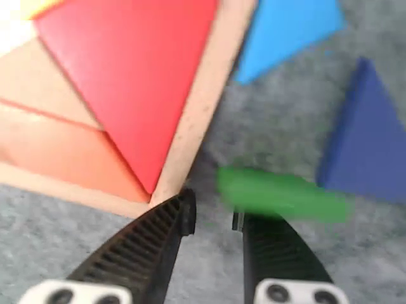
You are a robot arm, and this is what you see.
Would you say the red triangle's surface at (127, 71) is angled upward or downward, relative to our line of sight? Down
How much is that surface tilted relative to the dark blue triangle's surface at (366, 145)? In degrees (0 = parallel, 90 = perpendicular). 5°
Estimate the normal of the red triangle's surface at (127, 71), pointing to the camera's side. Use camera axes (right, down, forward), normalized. x=-0.03, y=0.47, z=-0.88
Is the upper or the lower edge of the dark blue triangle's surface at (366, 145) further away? Lower
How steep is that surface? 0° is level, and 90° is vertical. 4°
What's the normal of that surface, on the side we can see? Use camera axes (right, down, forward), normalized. x=0.04, y=0.43, z=-0.90
